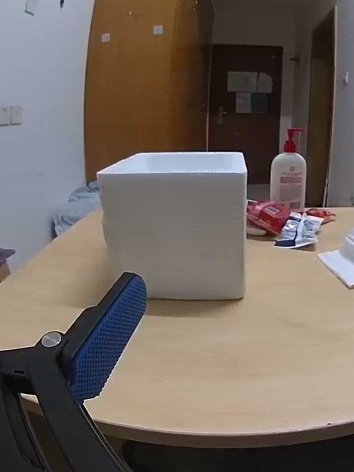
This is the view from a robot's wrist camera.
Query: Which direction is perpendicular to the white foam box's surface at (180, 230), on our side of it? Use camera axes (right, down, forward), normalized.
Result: (-0.17, 0.39, -0.91)
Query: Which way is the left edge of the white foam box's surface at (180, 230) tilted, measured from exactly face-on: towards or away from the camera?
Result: away
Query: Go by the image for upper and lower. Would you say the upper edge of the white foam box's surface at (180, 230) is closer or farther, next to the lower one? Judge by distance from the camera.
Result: closer
